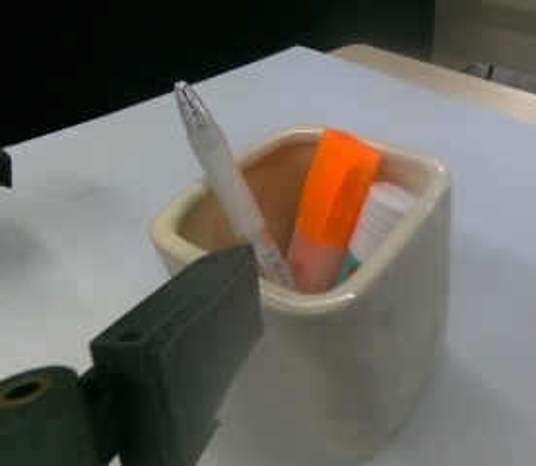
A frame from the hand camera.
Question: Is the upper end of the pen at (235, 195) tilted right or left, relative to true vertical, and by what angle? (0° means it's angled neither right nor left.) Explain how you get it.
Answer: Ends: upper (177, 84); lower (287, 294)
Axis, lower to upper (right, down, forward): (-0.44, -0.89, -0.10)
Up: (-0.25, -0.73, -0.63)
Result: 7° left

